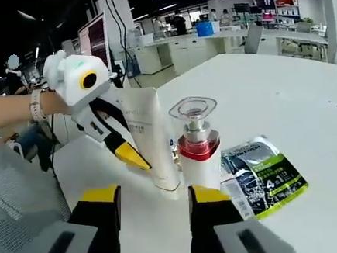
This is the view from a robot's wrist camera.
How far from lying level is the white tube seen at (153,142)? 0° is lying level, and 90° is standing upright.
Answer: 84 degrees
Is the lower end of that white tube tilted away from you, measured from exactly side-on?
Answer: yes
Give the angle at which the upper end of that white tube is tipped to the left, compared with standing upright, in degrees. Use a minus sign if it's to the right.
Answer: 0
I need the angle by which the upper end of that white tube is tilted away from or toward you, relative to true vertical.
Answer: away by 6 degrees
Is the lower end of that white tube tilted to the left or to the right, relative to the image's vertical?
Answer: right
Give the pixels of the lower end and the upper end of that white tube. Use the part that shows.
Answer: (174,198) and (132,84)
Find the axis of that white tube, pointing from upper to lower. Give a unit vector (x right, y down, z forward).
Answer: (0.26, 0.86, 0.44)
